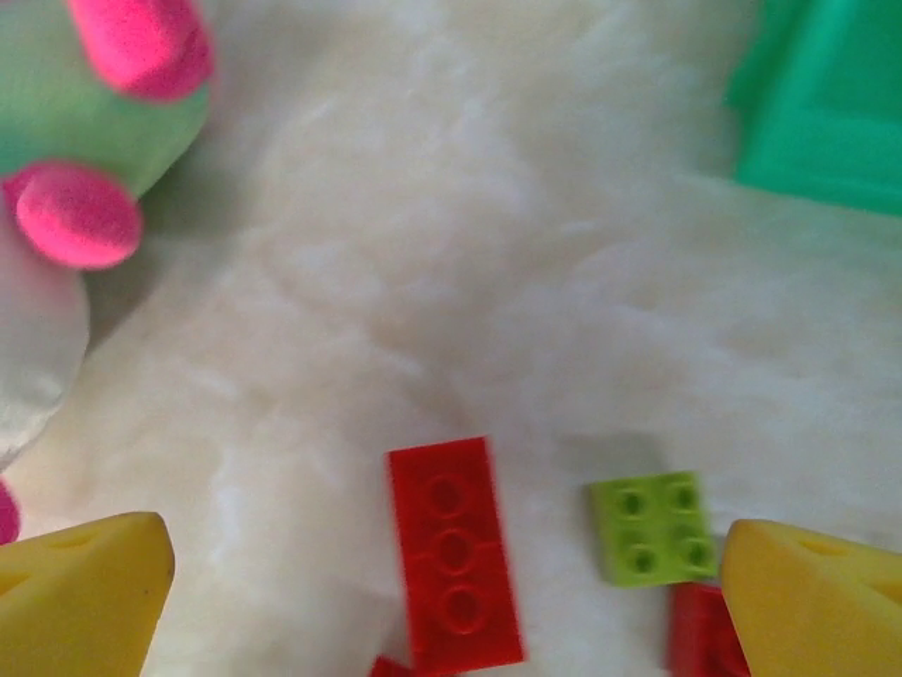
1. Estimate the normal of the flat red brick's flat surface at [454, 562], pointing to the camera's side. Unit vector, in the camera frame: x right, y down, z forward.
[0.05, -0.28, -0.96]
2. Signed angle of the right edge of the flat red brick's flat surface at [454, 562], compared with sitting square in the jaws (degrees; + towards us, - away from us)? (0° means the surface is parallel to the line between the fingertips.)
-2
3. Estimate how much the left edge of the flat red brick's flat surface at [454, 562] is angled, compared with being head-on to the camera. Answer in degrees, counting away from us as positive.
-3
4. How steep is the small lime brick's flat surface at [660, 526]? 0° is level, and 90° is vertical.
5°
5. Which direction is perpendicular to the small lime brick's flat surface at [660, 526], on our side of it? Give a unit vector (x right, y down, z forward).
[-0.02, -0.37, -0.93]
